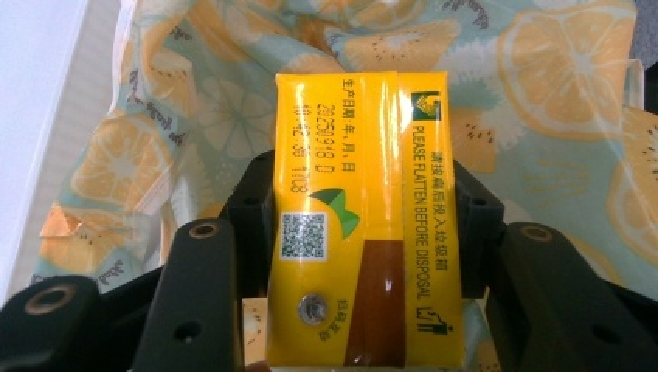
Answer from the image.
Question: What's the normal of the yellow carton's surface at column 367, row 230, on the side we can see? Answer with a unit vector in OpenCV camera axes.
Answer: [-0.03, -0.20, -0.98]

